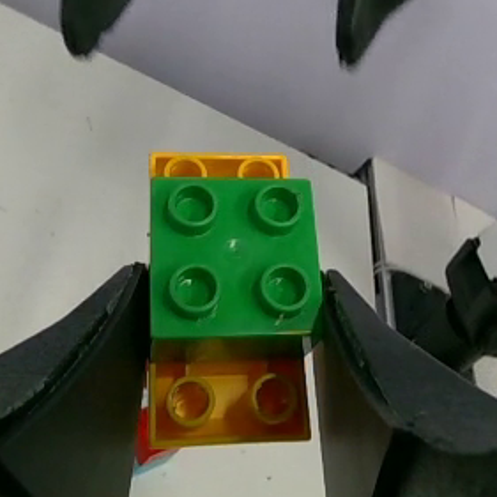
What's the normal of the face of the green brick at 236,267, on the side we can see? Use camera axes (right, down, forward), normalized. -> [0.10, -0.38, -0.92]
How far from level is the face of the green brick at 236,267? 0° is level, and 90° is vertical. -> 30°
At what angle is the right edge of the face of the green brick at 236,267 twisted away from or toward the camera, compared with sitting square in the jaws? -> 7° away from the camera
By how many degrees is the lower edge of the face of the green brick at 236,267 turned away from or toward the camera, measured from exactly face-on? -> 21° toward the camera
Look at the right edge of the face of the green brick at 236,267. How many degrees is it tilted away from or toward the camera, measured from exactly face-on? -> 5° away from the camera
